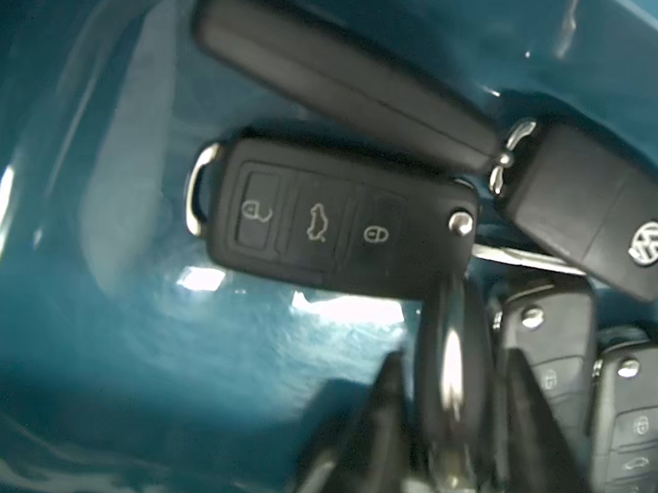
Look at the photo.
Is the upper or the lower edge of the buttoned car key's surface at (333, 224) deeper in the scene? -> The lower edge.
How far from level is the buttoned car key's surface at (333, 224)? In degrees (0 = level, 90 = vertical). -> 6 degrees.
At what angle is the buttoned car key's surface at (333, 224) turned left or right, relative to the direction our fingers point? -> 9 degrees right.
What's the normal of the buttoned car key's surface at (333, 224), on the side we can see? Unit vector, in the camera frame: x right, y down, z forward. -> x=-0.11, y=0.40, z=-0.91
